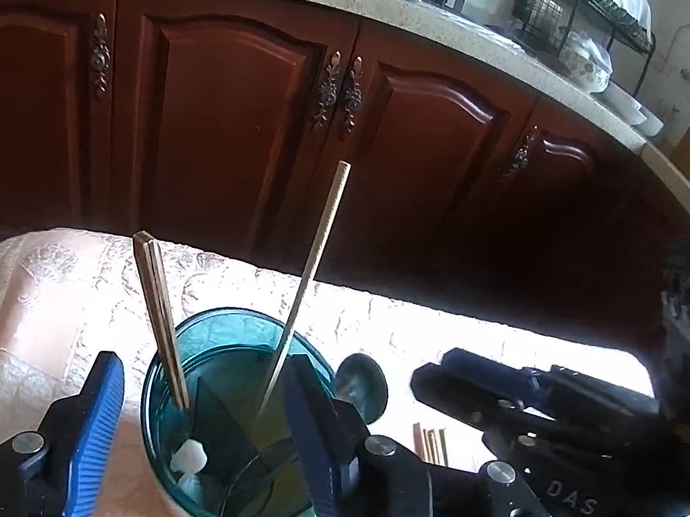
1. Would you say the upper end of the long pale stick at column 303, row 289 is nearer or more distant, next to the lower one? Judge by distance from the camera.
Nearer.
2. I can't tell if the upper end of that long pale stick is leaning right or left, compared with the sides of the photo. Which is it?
Right.
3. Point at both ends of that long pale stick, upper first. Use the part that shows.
column 344, row 161 and column 256, row 415
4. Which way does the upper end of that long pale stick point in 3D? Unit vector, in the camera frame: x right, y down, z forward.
x=0.33, y=-0.91, z=-0.24
